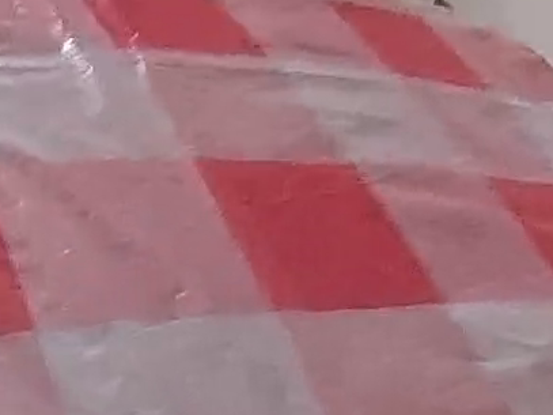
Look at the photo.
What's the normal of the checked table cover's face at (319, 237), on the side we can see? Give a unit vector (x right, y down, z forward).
(0.34, -0.74, -0.57)

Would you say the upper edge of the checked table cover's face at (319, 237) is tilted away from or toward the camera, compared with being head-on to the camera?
Away

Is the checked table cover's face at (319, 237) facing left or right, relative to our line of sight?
Right

